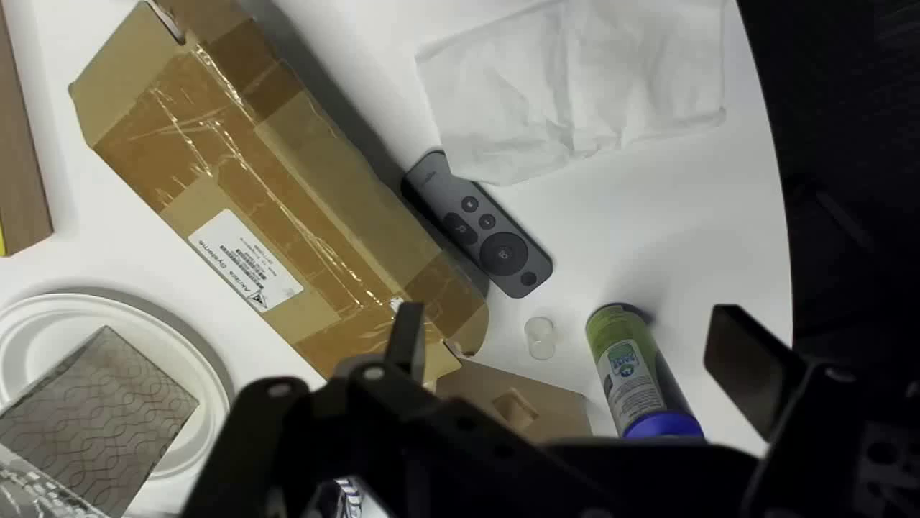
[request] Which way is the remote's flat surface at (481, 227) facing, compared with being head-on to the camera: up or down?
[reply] down
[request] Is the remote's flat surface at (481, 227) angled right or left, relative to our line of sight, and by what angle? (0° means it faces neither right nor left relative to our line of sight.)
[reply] 1° left
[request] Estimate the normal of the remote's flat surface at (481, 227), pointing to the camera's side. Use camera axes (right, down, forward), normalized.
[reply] (-0.05, 0.42, -0.90)
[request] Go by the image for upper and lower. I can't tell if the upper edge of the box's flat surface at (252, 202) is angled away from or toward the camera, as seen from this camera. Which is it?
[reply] toward the camera
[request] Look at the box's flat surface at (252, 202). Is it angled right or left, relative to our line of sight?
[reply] left
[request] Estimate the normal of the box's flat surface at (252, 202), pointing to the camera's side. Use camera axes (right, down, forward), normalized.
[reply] (-0.21, 0.54, -0.82)
